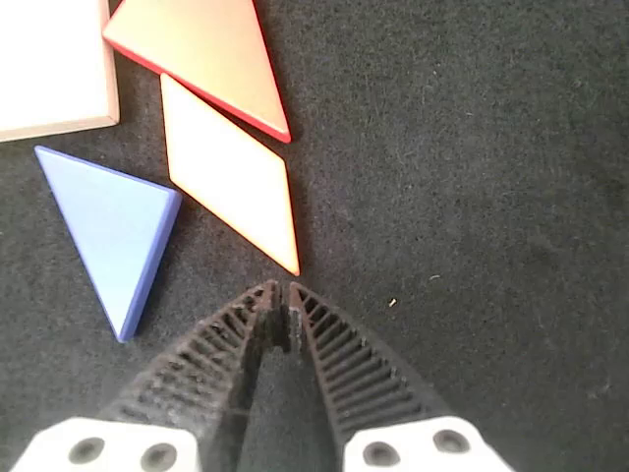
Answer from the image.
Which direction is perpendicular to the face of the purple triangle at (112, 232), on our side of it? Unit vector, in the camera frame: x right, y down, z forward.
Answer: [0.01, -0.03, -1.00]
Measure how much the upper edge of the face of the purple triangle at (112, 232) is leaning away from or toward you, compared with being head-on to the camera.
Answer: Away by 3°
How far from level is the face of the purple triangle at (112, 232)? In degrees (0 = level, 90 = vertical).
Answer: 3°
